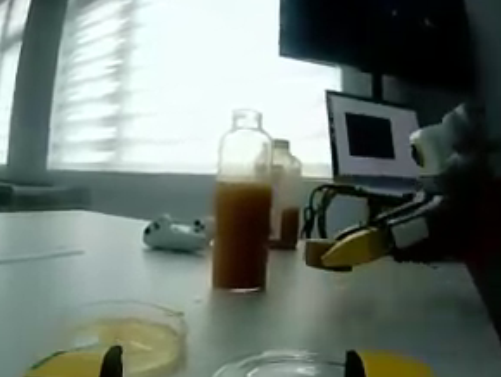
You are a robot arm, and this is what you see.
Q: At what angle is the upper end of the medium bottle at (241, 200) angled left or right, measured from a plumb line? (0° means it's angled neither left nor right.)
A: left by 1 degree
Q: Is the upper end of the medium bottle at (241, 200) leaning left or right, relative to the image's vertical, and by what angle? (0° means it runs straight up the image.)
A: right by 2 degrees
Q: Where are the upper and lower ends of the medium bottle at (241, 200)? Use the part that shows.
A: (243, 110) and (238, 290)
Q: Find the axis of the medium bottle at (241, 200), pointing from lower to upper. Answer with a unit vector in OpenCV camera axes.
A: [0.03, -1.00, 0.02]
